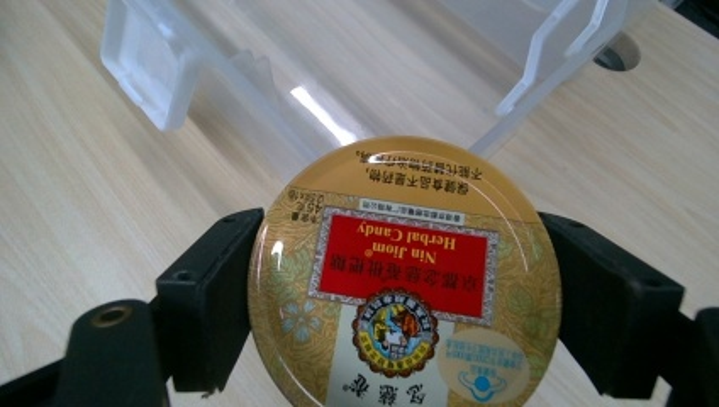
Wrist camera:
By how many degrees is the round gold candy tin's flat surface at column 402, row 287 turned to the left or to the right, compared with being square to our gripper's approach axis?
Left by 1 deg.
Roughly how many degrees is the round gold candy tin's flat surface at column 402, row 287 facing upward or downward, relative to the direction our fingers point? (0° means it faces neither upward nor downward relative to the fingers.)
Up by 30 deg.
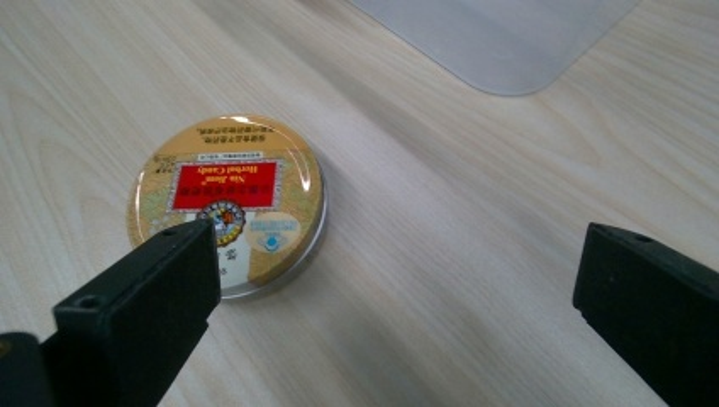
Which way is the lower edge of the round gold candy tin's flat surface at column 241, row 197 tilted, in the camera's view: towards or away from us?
Towards.
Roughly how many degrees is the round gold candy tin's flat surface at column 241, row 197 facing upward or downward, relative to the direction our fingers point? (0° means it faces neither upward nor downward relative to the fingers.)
Up by 43 deg.
